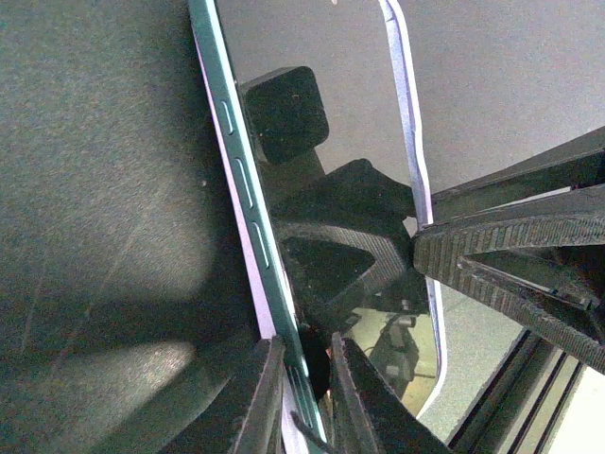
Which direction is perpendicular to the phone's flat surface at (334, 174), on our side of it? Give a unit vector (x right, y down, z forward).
(0.62, -0.06, -0.78)

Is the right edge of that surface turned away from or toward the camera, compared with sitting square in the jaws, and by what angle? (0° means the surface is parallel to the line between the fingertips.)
40° away from the camera.

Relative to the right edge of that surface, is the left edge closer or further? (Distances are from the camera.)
Closer.

